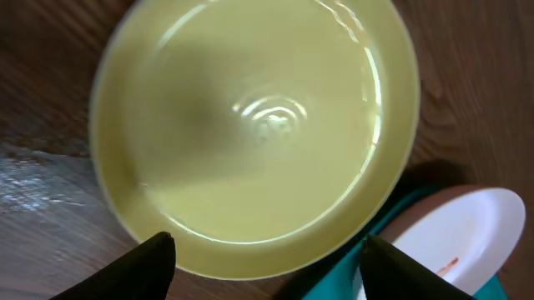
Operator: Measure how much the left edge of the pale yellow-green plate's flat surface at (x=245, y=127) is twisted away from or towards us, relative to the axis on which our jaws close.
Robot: 21 degrees towards us
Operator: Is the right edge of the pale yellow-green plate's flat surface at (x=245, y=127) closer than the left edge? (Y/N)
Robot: N
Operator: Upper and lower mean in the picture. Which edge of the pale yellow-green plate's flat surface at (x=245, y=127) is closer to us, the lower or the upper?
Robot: the upper edge
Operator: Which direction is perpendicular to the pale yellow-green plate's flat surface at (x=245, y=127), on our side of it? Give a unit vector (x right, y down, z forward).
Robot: x=0.35, y=0.33, z=-0.88
